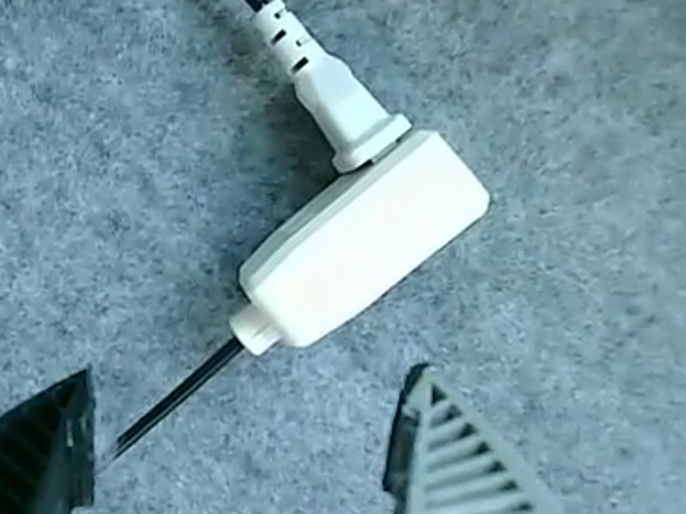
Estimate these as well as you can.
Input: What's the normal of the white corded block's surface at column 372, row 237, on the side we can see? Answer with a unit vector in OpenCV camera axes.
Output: (0.22, 0.14, -0.97)
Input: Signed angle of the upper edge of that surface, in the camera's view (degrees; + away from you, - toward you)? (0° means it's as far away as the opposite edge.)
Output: -7
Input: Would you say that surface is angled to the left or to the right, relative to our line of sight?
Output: To the right.
